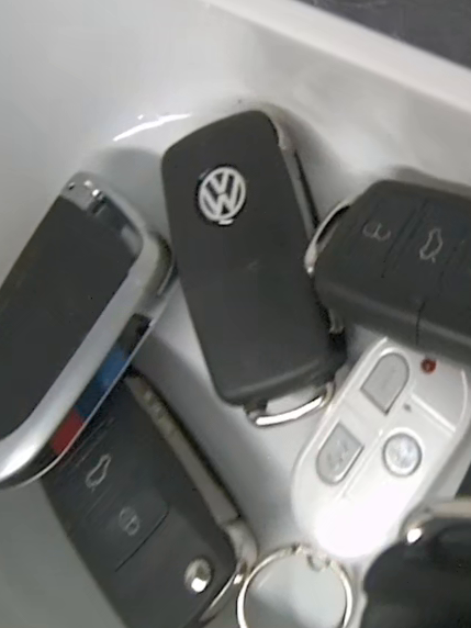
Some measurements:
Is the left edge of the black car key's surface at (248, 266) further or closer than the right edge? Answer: Further
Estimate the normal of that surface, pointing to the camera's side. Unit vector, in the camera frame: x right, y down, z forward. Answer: (-0.50, -0.05, -0.86)
